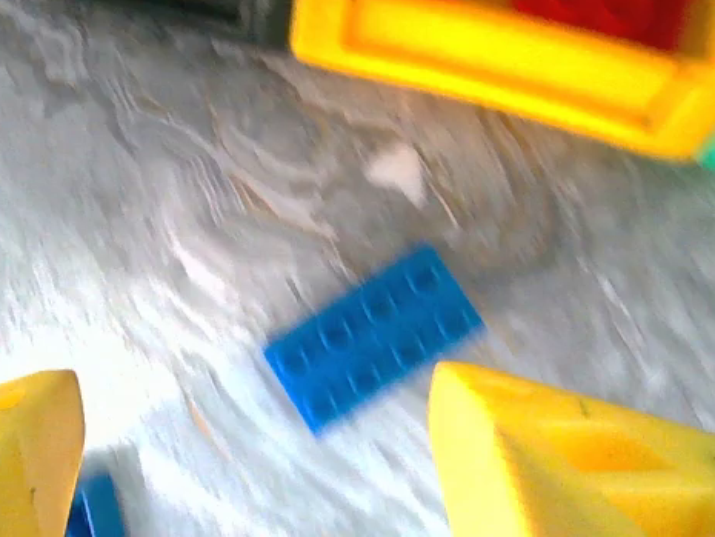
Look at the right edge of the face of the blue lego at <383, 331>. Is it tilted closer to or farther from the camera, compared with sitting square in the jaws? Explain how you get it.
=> Normal (right, down, forward): (-0.02, 0.00, -1.00)
Line between the fingertips: (0.99, -0.03, 0.17)
Result: closer
